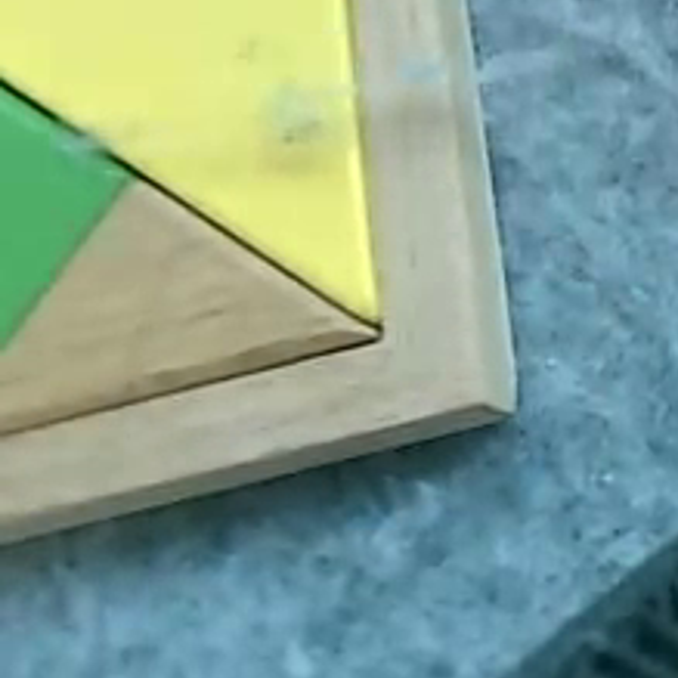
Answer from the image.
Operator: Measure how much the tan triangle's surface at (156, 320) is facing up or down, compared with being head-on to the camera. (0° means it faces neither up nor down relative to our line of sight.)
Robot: 14° up
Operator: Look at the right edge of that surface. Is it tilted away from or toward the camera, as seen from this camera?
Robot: toward the camera
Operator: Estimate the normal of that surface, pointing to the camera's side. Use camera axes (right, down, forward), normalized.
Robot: (-0.48, -0.18, -0.86)
